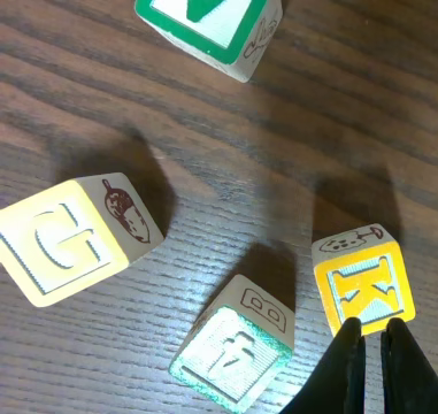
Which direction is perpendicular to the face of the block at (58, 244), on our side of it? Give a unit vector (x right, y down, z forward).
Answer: x=-0.20, y=0.16, z=-0.97
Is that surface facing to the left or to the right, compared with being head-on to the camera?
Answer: to the left
